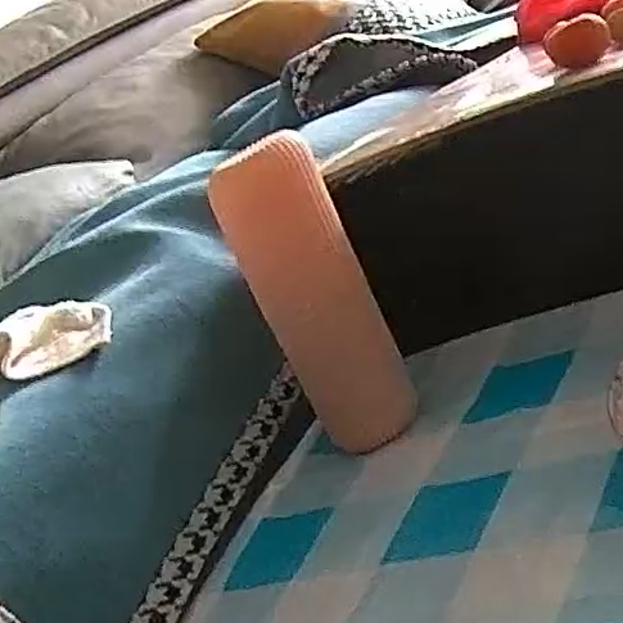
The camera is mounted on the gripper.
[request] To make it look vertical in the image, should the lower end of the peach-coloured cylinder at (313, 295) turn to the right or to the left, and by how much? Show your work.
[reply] Ends: lower (387, 441); upper (245, 148)
Result: turn it 26 degrees left
